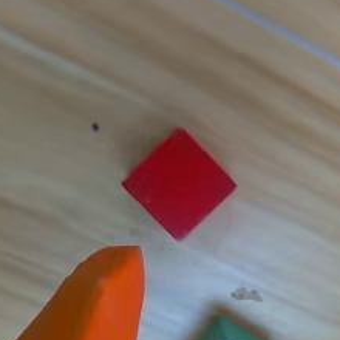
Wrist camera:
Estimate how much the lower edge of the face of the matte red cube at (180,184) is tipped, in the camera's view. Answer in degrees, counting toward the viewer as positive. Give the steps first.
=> Normal (right, down, forward): [-0.04, 0.01, -1.00]
Result: -2
